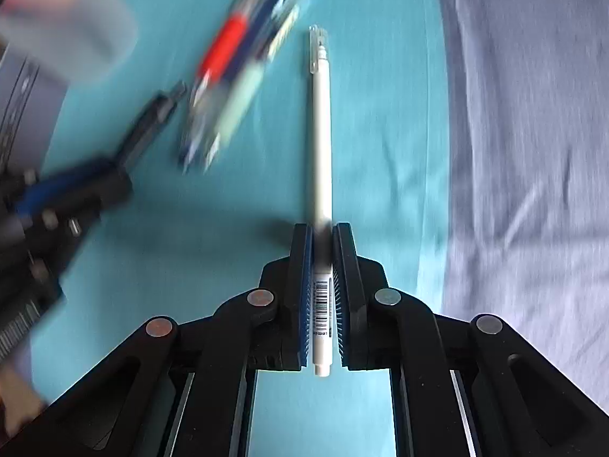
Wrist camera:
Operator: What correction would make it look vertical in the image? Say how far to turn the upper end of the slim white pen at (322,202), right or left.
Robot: turn it 1° right
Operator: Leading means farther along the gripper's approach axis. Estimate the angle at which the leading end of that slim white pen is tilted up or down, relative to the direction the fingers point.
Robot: 54° up
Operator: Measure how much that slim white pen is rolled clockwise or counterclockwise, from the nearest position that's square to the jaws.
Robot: 1° counterclockwise
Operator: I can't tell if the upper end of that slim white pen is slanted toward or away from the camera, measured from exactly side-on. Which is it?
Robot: away
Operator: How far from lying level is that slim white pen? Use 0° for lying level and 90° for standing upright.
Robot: 4°
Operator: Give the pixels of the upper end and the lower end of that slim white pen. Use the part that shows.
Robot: (320,26) and (324,376)
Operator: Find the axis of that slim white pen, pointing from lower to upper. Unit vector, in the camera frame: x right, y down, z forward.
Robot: (0.00, -0.99, 0.12)
